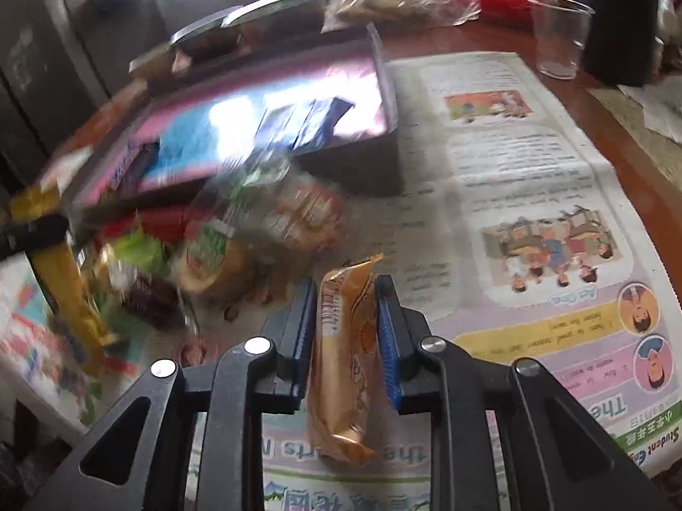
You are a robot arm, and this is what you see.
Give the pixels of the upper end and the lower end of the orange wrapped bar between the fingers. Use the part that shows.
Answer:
(349, 253) and (336, 464)
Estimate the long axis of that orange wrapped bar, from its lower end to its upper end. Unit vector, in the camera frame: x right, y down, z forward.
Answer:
[0.06, -0.91, 0.41]
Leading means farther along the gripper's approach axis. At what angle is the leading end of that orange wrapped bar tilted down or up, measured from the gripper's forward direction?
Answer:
Up by 42 degrees
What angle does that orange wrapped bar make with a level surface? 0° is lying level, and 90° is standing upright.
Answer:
9 degrees
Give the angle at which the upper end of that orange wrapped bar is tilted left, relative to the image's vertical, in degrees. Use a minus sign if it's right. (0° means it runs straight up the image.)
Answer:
-3
